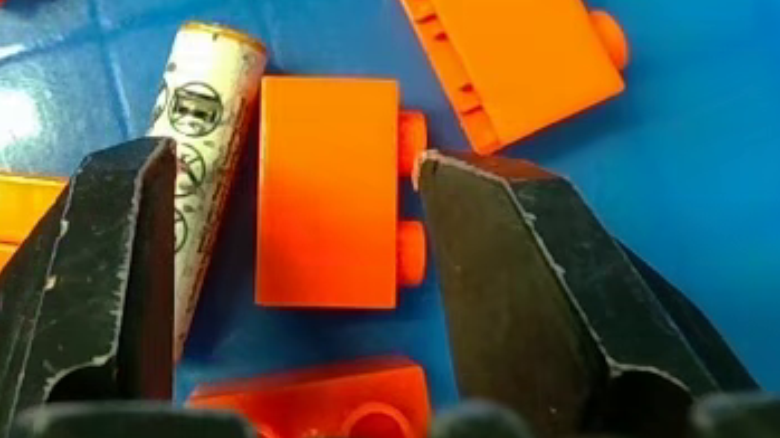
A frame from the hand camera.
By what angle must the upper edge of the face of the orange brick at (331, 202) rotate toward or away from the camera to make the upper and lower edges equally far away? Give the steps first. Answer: Normal (right, down, forward): (0.10, -0.09, -0.99)
Result: Turn it toward the camera by 6 degrees.
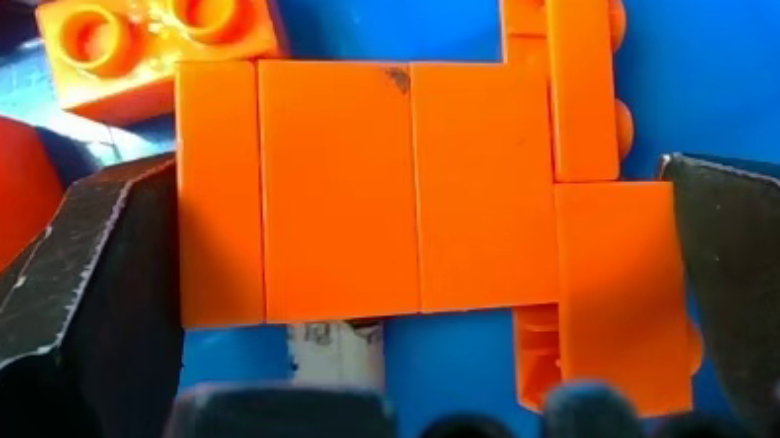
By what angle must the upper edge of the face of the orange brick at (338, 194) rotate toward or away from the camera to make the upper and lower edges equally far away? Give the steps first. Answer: Normal (right, down, forward): (0.16, 0.04, -0.99)
Result: Turn it away from the camera by 1 degree.
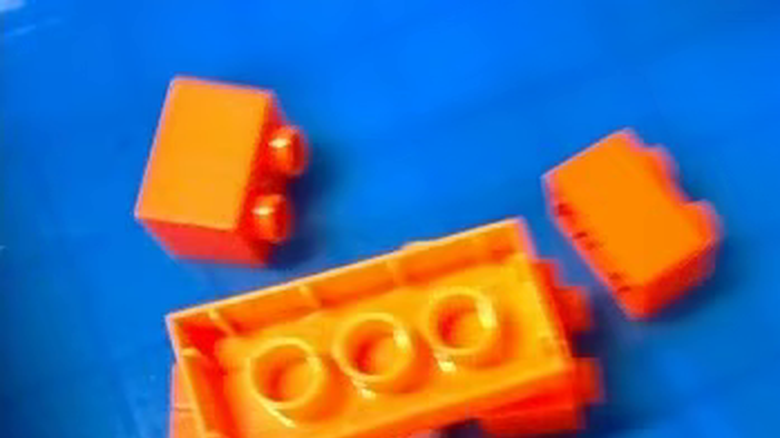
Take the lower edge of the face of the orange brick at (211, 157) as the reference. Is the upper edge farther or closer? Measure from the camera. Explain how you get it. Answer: Normal (right, down, forward): (-0.23, -0.54, -0.81)
Result: Farther.
